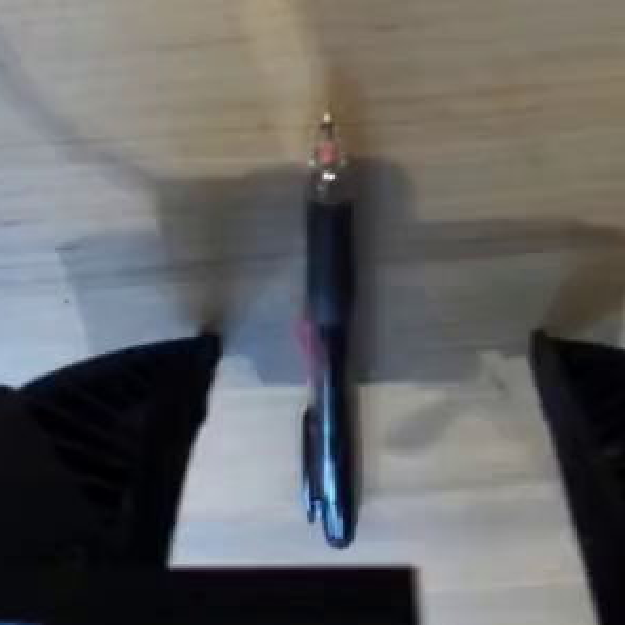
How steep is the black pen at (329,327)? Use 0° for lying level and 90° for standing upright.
1°

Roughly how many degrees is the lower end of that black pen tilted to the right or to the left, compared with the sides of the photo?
0°

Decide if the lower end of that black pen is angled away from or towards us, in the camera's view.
away

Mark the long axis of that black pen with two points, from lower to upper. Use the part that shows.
(327,546) and (330,114)

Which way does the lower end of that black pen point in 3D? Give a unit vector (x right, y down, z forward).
(0.01, 0.80, 0.60)

